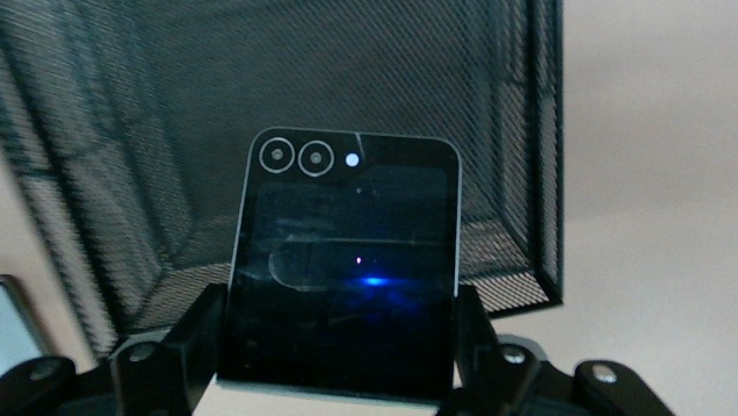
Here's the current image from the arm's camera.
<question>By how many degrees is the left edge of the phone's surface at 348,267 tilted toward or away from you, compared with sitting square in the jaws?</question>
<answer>2 degrees away</answer>
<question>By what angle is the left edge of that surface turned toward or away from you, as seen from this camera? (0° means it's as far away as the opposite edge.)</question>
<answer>5 degrees away</answer>
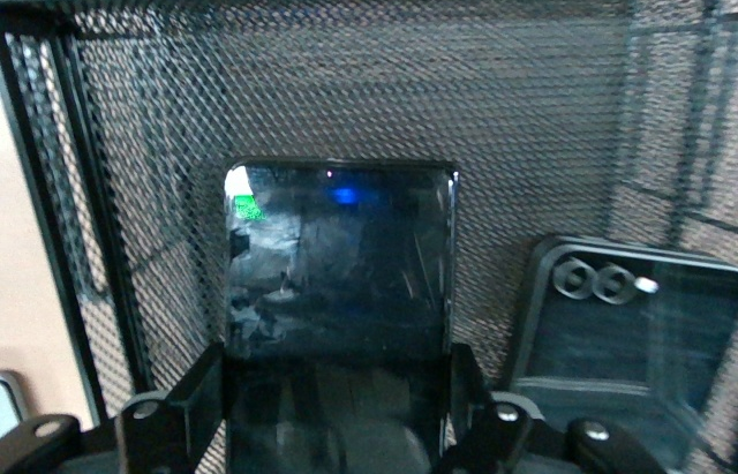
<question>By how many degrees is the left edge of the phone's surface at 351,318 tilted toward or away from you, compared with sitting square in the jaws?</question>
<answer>0 degrees</answer>
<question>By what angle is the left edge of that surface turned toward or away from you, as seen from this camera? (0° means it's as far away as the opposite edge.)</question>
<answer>2 degrees away</answer>
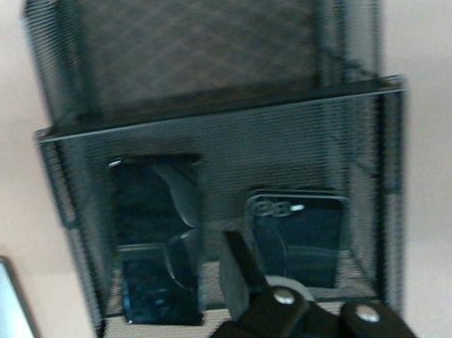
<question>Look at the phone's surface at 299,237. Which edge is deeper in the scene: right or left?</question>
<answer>right</answer>
